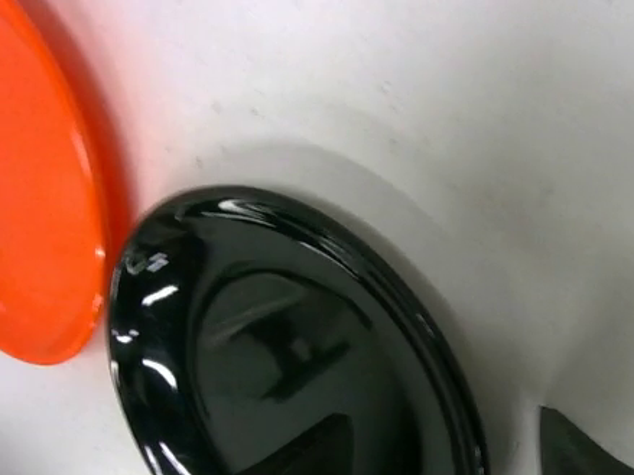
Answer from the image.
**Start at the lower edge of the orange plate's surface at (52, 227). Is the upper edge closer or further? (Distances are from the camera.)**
closer

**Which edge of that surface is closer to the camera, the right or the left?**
right

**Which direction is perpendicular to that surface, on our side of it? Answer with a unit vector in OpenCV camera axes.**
x=-0.66, y=0.15, z=-0.74

